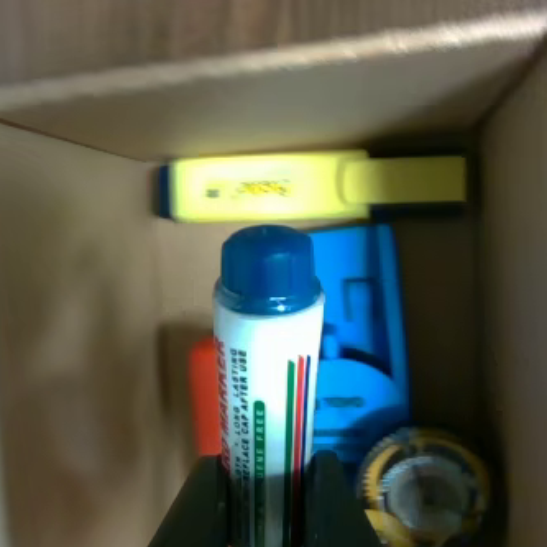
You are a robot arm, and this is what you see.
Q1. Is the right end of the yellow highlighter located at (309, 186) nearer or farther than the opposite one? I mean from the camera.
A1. Nearer.

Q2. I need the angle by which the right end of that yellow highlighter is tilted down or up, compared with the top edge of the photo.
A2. 3 degrees up.

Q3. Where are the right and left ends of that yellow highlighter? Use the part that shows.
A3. (466, 178) and (160, 194)

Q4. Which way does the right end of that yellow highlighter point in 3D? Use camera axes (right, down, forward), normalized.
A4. [0.97, -0.01, -0.24]

